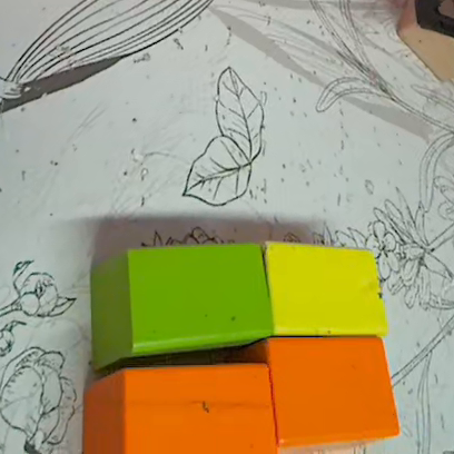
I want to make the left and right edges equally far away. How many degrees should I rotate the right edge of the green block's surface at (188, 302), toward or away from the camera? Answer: turn it 32° toward the camera
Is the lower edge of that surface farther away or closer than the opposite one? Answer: closer
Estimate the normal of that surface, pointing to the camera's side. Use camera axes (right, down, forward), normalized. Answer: [0.54, -0.26, -0.80]
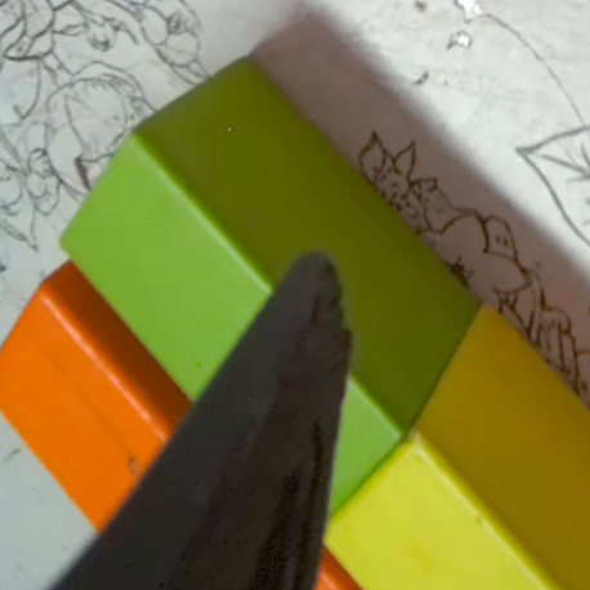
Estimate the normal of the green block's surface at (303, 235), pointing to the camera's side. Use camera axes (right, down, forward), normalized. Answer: [0.42, -0.47, -0.77]
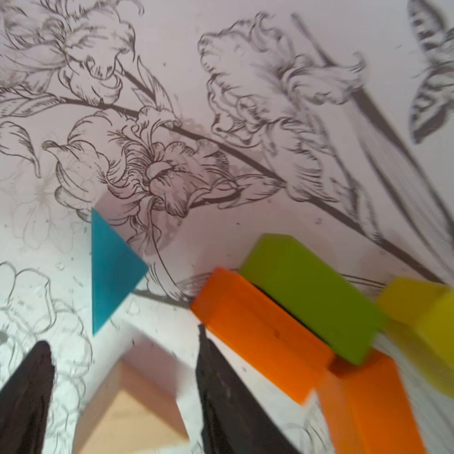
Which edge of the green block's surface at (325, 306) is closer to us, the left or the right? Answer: left
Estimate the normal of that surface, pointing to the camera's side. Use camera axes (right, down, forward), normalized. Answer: [0.39, 0.08, -0.92]
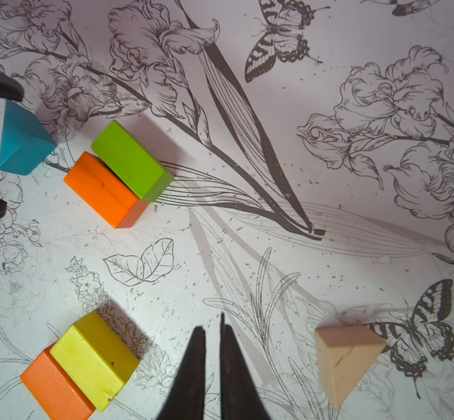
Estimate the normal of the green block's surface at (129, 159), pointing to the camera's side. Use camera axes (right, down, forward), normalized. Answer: [-0.03, -0.05, -1.00]
